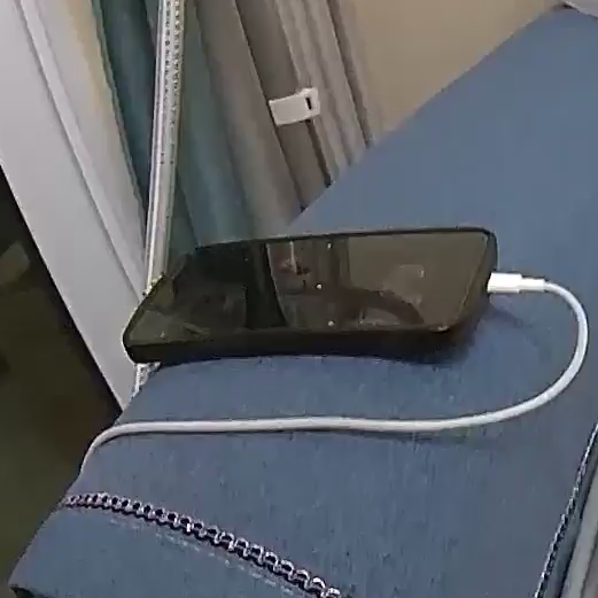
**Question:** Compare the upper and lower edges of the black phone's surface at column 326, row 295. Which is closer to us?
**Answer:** lower

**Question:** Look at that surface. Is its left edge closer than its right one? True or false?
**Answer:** false

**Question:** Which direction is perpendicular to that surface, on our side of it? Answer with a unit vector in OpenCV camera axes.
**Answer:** x=-0.26, y=-0.79, z=-0.55

